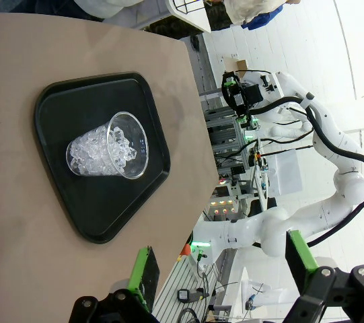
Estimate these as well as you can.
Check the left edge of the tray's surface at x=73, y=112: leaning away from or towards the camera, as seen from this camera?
Towards
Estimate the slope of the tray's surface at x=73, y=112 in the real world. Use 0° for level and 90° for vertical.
0 degrees
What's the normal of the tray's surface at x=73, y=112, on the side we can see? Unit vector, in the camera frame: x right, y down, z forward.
x=0.90, y=-0.12, z=-0.42
